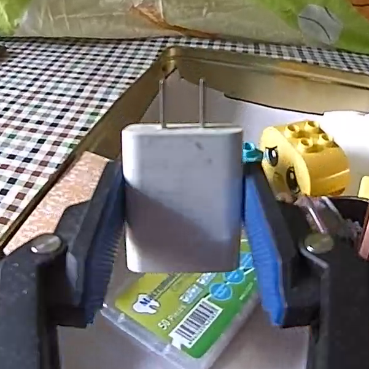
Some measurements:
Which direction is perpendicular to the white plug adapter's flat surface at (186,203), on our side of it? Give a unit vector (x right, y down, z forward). x=-0.03, y=0.30, z=-0.95
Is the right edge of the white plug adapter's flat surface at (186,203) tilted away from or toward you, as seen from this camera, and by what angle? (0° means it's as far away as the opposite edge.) 1° toward
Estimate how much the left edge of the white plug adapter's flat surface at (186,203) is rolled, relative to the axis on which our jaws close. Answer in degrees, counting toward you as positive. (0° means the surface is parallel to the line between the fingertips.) -3
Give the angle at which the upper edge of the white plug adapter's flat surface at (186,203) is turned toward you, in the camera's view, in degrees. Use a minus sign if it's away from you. 21
